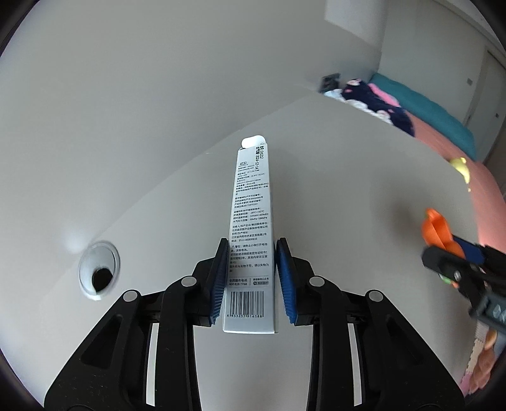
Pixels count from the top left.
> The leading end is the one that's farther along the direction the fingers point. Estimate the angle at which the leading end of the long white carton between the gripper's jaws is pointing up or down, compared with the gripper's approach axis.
up by 37°
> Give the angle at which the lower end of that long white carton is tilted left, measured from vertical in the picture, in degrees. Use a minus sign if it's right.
1
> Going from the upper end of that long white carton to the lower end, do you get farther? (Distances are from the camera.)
no
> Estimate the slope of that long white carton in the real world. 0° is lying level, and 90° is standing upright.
1°
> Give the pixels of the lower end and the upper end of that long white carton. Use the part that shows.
column 248, row 333 and column 253, row 135
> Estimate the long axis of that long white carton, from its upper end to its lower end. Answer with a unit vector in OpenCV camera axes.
x=-0.02, y=0.80, z=-0.59
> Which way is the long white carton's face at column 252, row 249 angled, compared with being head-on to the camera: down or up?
up
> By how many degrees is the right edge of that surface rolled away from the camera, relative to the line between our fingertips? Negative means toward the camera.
-17
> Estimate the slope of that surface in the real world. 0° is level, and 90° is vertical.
18°
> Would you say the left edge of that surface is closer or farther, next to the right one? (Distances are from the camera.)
farther
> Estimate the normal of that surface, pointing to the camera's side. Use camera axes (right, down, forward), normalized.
x=-0.28, y=-0.58, z=-0.77
